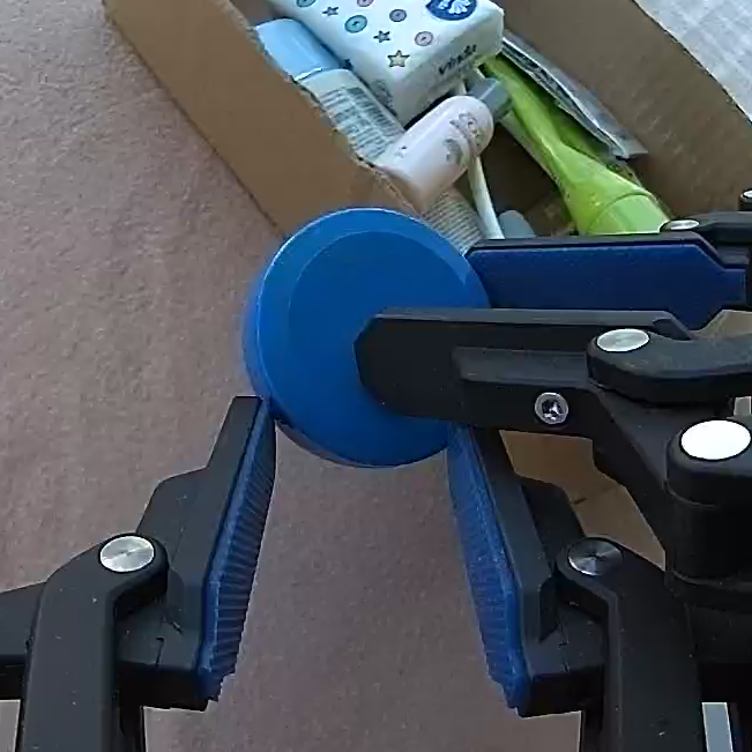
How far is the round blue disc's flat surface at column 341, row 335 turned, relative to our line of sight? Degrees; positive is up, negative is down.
13
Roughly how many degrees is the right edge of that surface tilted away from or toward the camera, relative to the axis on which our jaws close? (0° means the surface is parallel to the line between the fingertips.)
16° away from the camera
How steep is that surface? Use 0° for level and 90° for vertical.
12°
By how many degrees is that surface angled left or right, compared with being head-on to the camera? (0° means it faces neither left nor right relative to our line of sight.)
16° right
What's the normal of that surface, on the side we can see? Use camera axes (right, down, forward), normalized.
(0.31, -0.17, -0.93)
